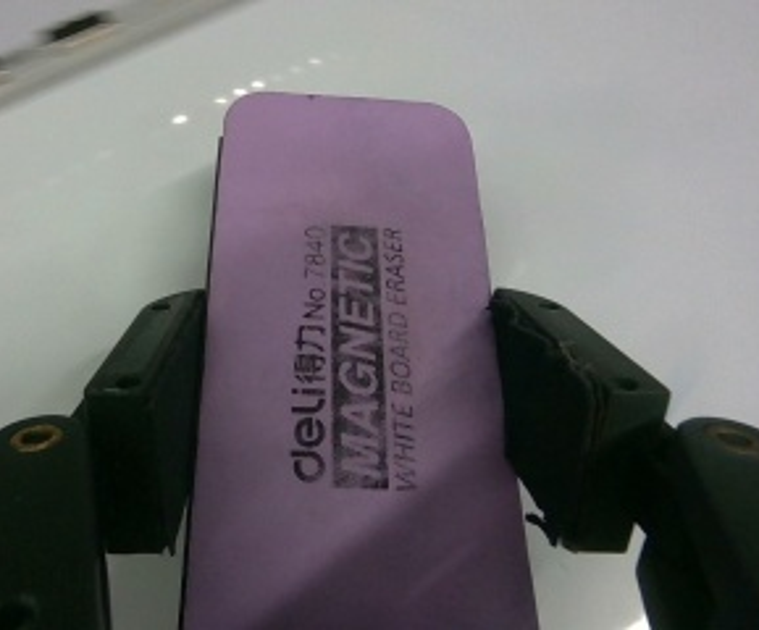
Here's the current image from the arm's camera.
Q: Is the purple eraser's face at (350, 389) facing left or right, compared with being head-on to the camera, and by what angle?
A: 10 degrees right
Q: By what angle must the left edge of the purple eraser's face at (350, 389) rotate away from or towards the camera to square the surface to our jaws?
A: Turn it 5 degrees away from the camera
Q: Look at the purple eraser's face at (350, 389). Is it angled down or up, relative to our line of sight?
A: Up
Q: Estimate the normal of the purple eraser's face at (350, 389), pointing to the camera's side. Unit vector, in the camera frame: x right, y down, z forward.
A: (0.22, -0.37, -0.90)
